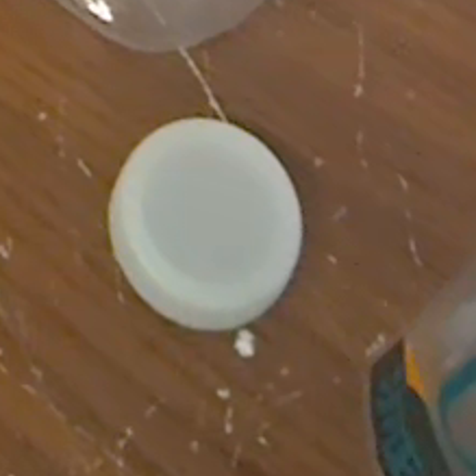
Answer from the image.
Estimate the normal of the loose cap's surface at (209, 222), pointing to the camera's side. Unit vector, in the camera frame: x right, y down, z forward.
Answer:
x=0.27, y=-0.30, z=-0.92
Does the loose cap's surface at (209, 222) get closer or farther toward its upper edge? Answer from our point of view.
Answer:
farther
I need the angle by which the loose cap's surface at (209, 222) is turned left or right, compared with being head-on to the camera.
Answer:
15 degrees right
